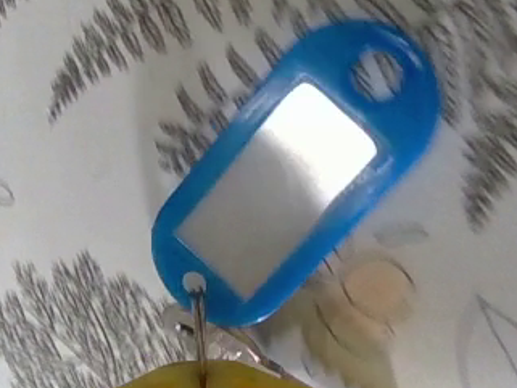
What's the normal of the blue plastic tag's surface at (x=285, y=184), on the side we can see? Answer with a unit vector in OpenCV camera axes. x=-0.33, y=0.32, z=-0.89
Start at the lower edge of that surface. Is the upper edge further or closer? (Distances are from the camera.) Closer.
